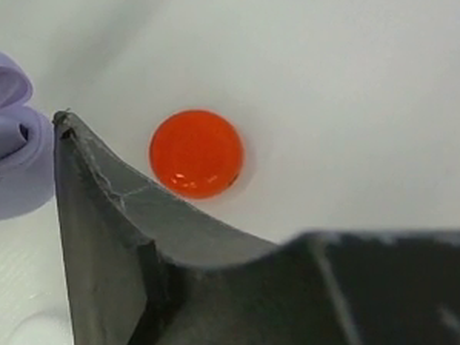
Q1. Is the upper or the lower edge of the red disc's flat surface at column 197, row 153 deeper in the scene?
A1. the upper edge

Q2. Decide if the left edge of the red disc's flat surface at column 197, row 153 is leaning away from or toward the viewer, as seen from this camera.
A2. away

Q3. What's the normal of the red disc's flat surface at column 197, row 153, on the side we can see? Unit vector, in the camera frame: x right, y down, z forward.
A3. (-0.16, -0.33, -0.93)

